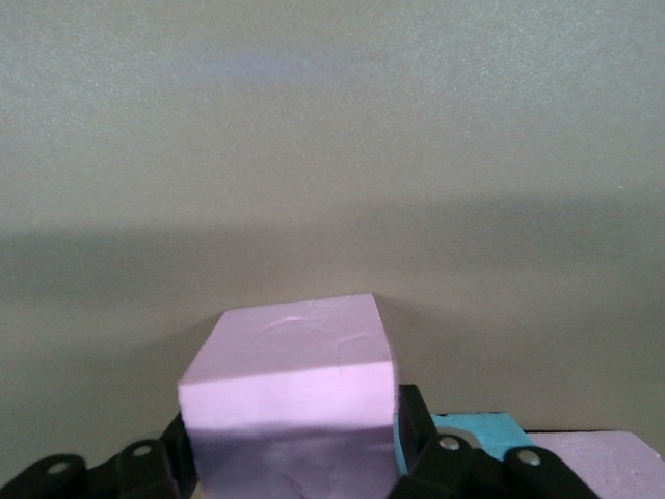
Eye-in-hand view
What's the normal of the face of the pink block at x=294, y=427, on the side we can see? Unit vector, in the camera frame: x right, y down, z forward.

x=0.05, y=0.21, z=-0.98

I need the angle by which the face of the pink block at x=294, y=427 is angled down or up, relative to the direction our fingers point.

Down by 6 deg.

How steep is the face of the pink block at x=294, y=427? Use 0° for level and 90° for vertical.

2 deg.

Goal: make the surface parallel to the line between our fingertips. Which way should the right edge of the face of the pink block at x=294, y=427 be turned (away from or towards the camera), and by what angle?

Turn it towards the camera by 3 deg.

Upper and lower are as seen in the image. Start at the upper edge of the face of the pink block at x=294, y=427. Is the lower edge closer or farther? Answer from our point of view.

Farther.

